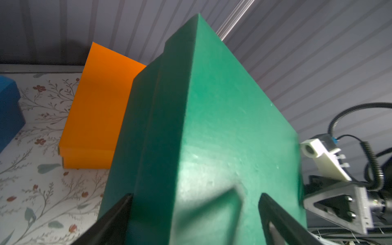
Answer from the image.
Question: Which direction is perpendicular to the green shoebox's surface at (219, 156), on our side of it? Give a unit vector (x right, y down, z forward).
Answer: x=0.70, y=-0.12, z=-0.70

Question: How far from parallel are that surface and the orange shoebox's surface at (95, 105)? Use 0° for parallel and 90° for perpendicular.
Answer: 21 degrees.

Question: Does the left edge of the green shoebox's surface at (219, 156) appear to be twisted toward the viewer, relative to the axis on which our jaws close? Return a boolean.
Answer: True

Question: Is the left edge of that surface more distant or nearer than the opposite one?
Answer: Nearer.

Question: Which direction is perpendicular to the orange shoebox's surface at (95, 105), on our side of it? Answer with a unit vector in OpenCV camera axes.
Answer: x=0.60, y=-0.47, z=-0.65

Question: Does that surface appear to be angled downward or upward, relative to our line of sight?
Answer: Upward.

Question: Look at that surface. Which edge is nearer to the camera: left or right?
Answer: The left edge.

